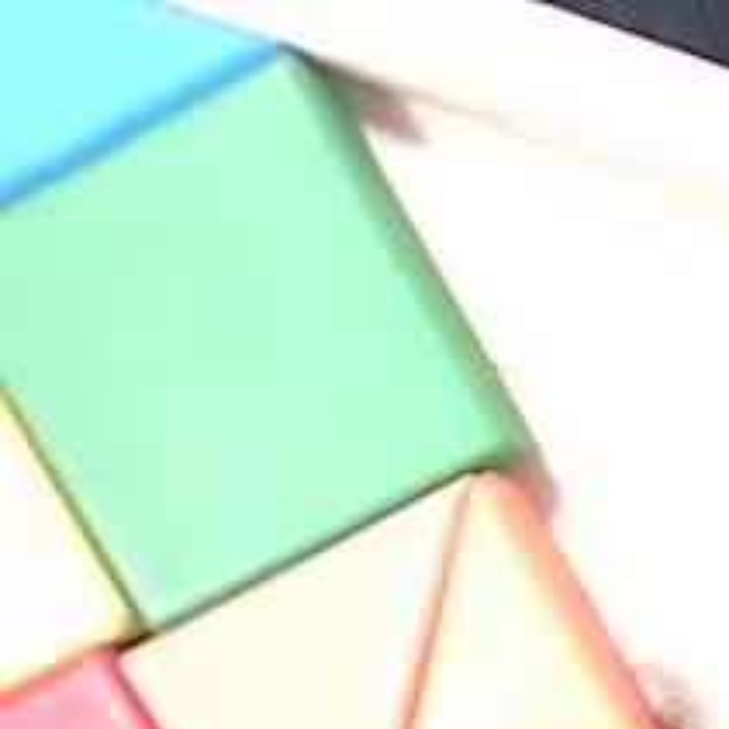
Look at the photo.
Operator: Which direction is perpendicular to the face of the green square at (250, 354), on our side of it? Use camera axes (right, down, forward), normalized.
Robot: (-0.34, -0.13, -0.93)
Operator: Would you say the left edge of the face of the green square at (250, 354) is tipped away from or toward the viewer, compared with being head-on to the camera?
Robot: Away from the viewer
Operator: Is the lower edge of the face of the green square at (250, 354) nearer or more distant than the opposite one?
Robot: Nearer
